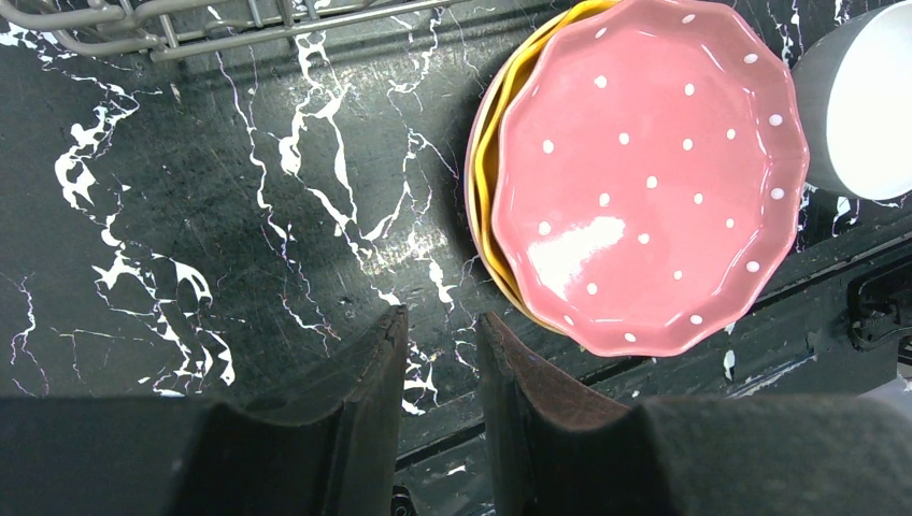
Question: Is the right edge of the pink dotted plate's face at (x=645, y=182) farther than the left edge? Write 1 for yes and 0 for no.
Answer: 1

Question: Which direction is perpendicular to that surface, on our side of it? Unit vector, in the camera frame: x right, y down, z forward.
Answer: [0.24, 0.16, -0.96]

